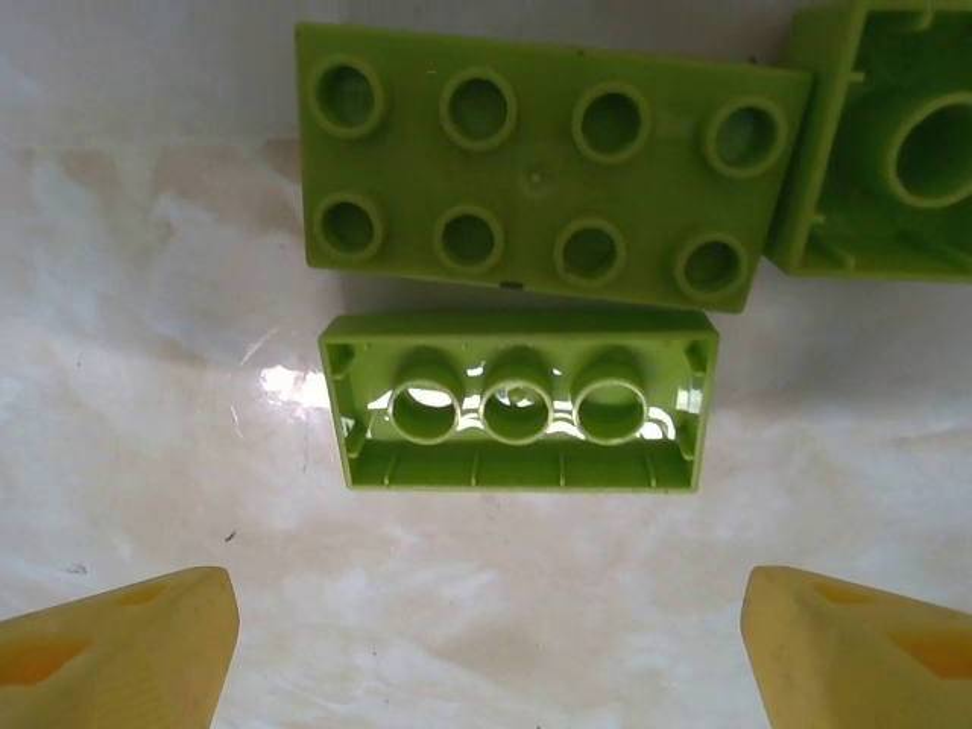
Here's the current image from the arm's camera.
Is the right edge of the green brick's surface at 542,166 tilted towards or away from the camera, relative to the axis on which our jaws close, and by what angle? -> 5 degrees towards
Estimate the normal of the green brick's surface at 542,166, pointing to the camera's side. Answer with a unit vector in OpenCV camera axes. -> (-0.08, 0.42, -0.91)
